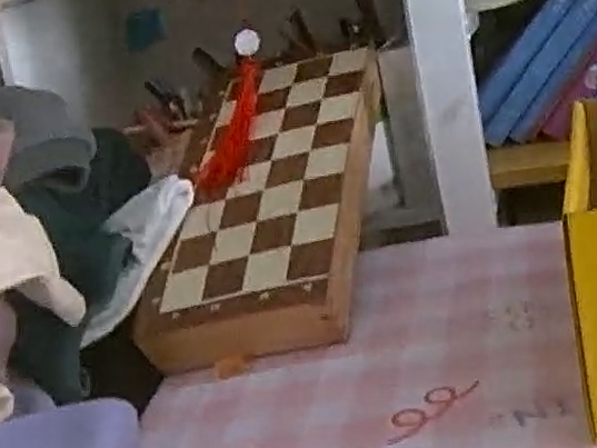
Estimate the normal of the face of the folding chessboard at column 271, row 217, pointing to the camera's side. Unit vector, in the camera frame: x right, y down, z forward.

[-0.35, -0.67, -0.65]

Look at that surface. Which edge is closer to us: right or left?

right

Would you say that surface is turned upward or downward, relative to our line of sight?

up

